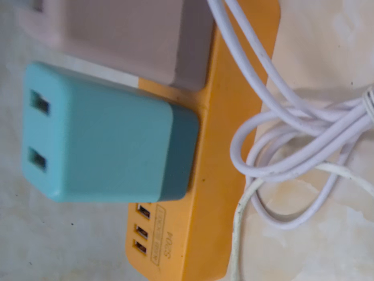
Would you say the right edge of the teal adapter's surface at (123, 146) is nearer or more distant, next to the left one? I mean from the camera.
More distant
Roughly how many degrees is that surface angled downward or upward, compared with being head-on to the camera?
Down by 18°
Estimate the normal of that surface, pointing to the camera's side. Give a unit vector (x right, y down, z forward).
[0.49, 0.27, -0.83]
